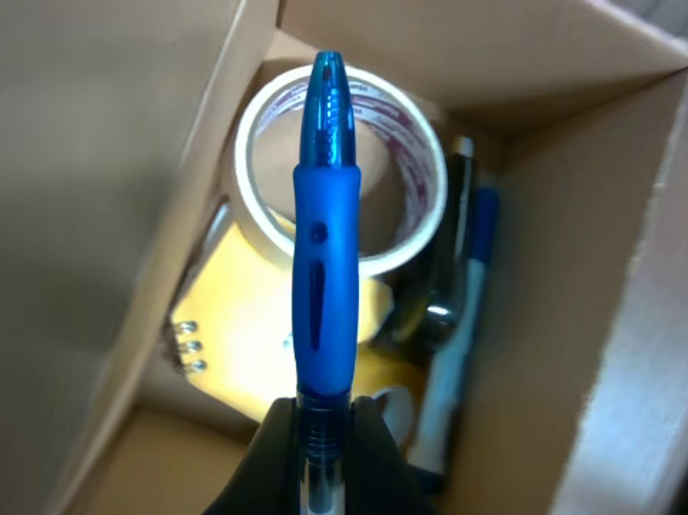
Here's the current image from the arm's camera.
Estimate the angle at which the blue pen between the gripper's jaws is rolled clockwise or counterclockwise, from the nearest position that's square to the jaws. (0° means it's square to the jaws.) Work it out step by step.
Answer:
Ends: upper column 330, row 52; lower column 321, row 513
Axis, lower to upper (right, down, forward): x=0.03, y=-0.99, z=-0.15
Fingers: x=-0.04, y=-0.44, z=0.90
Result: 0°.
